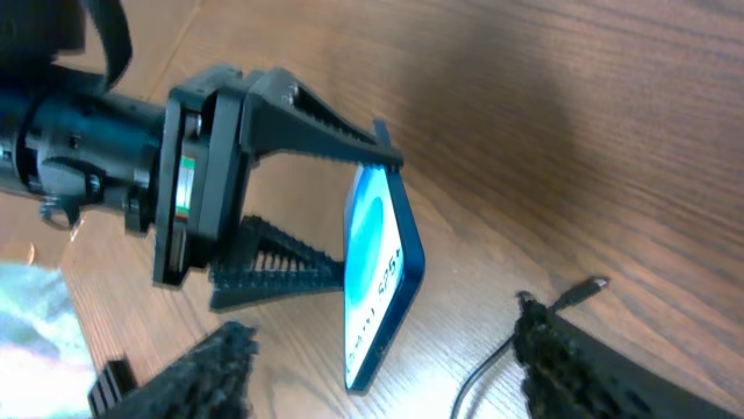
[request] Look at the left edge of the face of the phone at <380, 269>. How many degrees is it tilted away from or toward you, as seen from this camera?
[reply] 72 deg away.
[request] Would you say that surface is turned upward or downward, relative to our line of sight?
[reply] Up.
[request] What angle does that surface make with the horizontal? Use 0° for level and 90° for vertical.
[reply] 41 deg.
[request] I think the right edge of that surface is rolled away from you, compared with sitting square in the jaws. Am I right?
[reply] No.
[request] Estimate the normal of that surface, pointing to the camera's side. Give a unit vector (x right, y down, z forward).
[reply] (-0.94, -0.23, -0.24)
